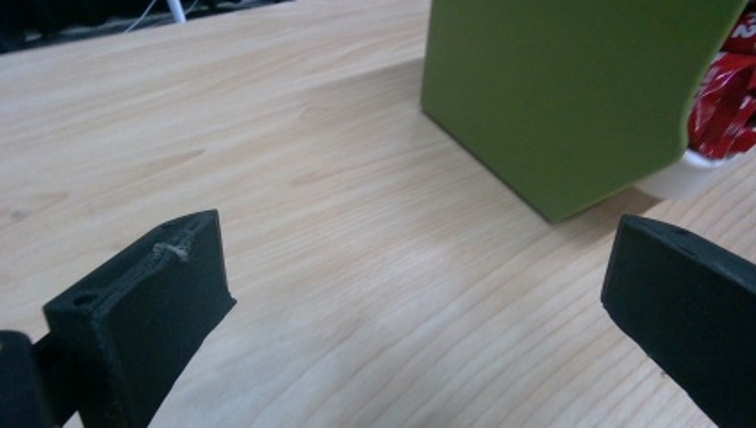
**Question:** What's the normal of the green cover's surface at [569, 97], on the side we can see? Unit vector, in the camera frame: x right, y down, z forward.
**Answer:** x=-0.87, y=0.34, z=-0.36

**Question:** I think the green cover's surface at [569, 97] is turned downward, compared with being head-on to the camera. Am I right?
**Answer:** Yes.

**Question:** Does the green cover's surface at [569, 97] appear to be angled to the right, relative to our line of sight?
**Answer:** No.

